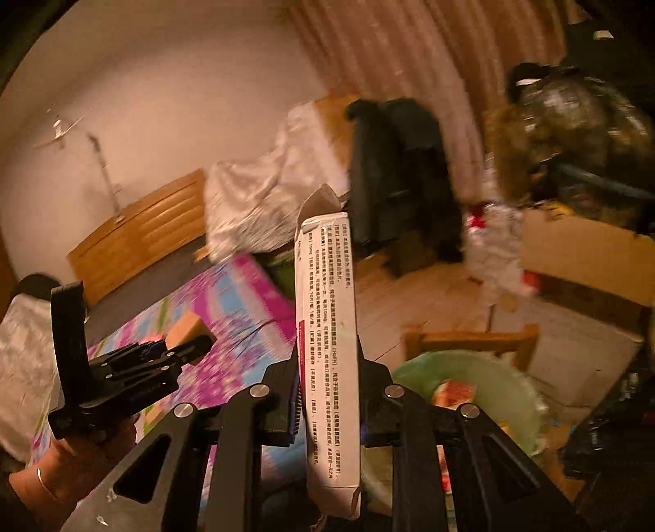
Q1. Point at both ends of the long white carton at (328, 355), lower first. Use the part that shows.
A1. (334, 519) and (322, 186)

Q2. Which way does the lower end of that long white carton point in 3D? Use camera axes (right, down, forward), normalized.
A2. x=0.03, y=0.92, z=-0.38

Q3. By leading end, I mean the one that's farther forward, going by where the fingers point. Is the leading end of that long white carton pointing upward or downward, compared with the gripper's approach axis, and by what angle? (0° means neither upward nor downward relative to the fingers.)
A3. Up by 56°

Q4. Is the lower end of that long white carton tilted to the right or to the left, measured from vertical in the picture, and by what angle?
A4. Right by 2°

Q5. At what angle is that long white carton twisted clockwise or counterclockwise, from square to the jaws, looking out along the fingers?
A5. CCW by 2°

